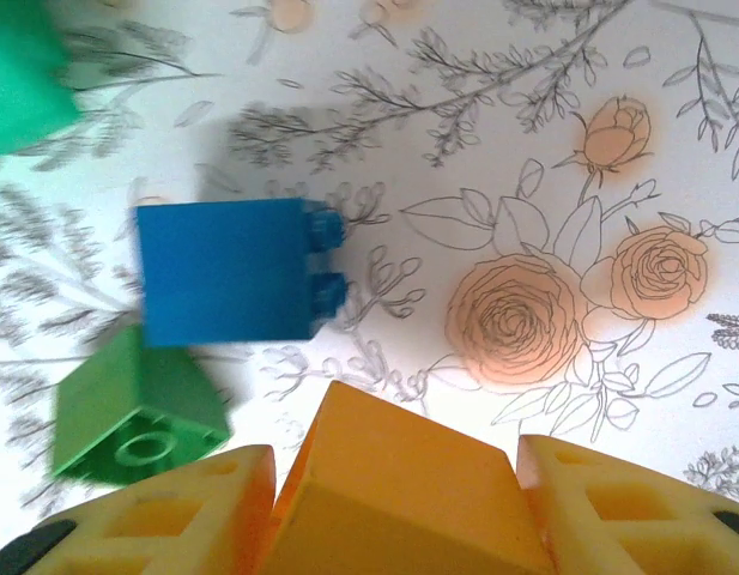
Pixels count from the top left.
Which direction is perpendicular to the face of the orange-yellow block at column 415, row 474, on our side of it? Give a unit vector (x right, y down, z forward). x=0.43, y=-0.87, z=-0.25
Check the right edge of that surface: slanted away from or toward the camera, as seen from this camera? away from the camera
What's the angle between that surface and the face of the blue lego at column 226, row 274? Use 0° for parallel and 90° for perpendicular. 86 degrees
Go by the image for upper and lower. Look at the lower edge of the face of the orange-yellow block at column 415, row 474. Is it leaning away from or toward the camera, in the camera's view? toward the camera
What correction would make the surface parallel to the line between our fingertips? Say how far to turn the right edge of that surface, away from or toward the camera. turn it 27 degrees toward the camera
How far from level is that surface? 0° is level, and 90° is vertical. 86 degrees
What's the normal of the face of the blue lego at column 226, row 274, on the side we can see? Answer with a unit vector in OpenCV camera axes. x=-0.09, y=0.15, z=-0.98
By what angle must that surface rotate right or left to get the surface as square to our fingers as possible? turn it 4 degrees right
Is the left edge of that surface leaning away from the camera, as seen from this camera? yes
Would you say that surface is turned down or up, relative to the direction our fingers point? up
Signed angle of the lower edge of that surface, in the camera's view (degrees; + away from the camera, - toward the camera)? 8
